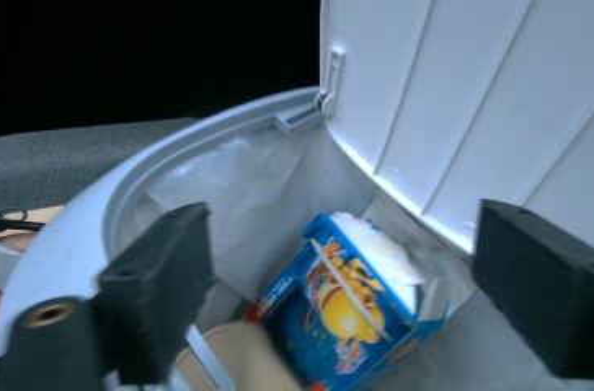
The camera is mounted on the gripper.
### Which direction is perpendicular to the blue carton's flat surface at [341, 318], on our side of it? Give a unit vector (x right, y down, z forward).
[-0.63, -0.04, -0.77]

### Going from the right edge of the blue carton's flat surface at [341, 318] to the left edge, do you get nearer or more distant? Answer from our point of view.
more distant

